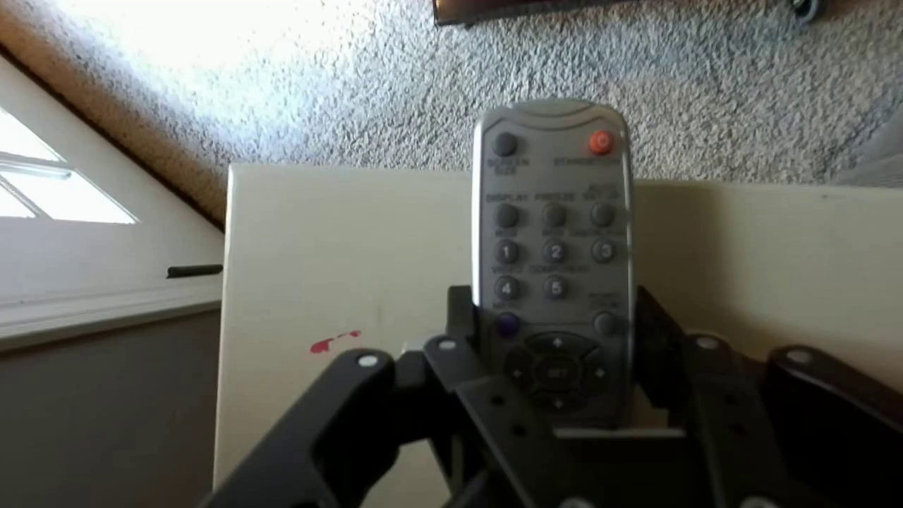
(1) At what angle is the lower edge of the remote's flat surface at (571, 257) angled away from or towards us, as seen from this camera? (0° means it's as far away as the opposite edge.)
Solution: Towards by 2°
